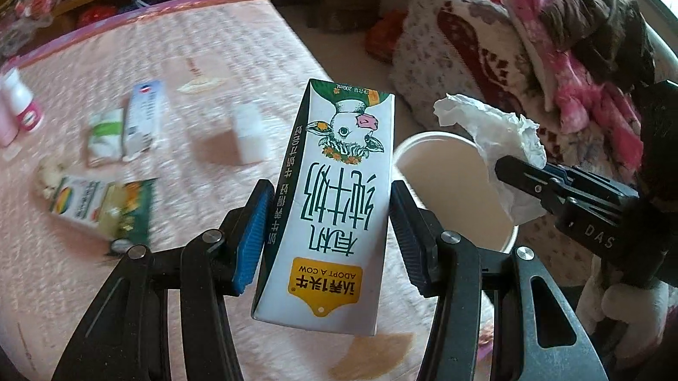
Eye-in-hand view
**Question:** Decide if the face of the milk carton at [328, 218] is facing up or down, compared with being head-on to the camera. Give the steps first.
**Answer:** Normal (right, down, forward): x=0.14, y=-0.30, z=-0.94
Result: up

